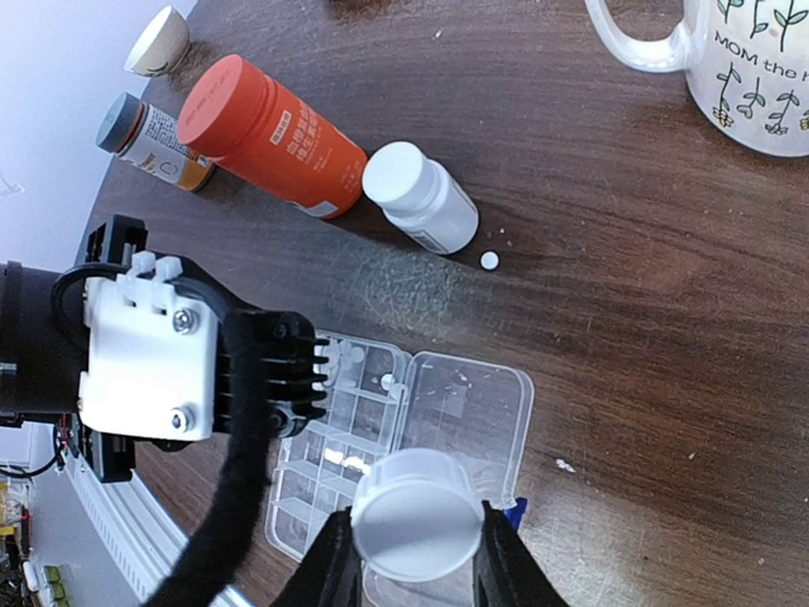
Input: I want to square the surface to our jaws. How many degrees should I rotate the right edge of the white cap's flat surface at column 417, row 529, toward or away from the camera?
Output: turn it toward the camera by 2°
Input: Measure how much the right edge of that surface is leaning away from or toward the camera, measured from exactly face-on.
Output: away by 2°
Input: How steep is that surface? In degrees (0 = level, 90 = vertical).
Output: 35°
